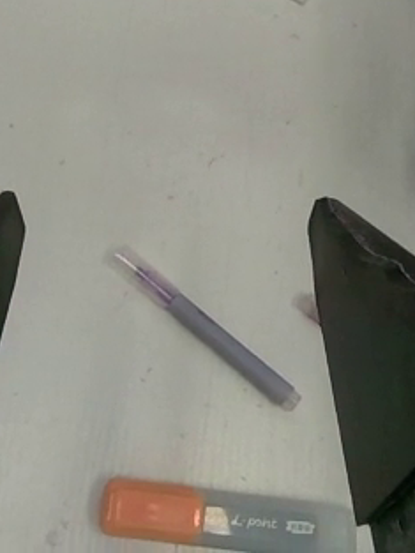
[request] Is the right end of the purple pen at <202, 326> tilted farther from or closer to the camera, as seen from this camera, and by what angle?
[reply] closer by 5 deg
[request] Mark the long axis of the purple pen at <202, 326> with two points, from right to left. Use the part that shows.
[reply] <296, 405> and <114, 250>
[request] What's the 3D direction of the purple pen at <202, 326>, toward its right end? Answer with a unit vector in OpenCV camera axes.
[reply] x=0.77, y=0.63, z=-0.13
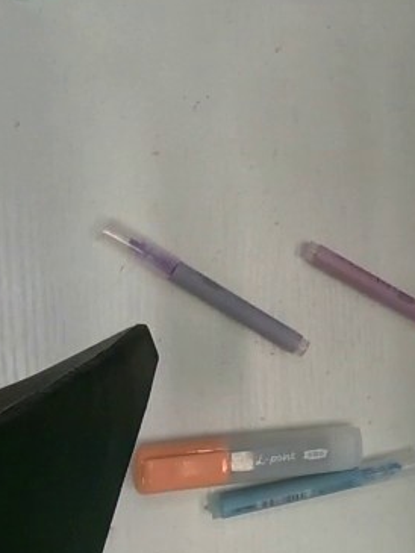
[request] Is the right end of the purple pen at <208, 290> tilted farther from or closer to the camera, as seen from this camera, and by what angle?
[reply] farther by 3 deg
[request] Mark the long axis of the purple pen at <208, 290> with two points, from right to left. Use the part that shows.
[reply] <306, 350> and <104, 226>
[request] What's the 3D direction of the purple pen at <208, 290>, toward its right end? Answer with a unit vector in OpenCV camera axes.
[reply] x=0.84, y=0.53, z=0.04
